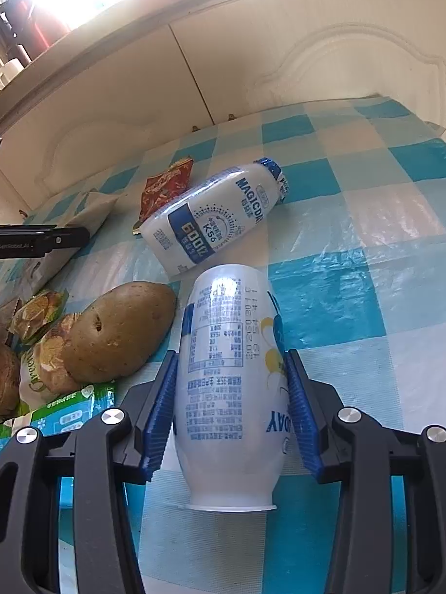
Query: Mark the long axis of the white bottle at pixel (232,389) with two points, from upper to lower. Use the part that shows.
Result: (226,264) and (238,512)
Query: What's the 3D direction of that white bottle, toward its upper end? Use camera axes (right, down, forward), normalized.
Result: (-0.03, -0.87, 0.50)
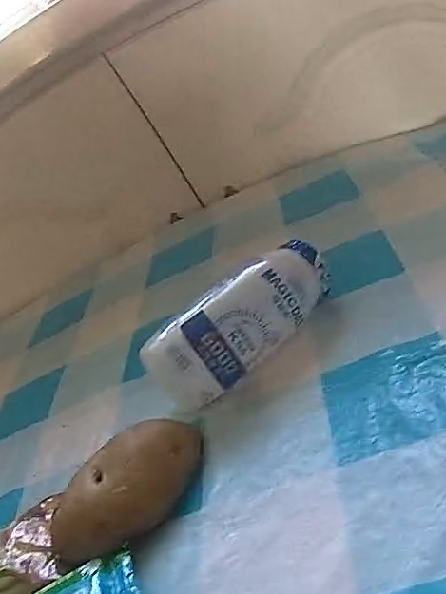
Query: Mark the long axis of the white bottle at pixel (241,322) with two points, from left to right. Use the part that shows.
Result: (162,390) and (321,256)
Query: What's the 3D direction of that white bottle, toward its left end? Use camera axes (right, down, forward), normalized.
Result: (-0.73, 0.60, -0.33)
